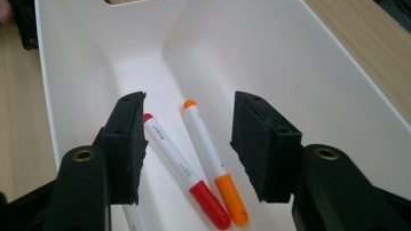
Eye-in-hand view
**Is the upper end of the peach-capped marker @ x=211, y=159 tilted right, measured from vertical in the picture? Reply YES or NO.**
NO

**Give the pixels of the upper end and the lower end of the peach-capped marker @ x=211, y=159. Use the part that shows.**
x=183, y=102 and x=243, y=225

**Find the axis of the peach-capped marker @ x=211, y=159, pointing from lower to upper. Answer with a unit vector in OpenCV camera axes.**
x=-0.43, y=-0.85, z=0.28

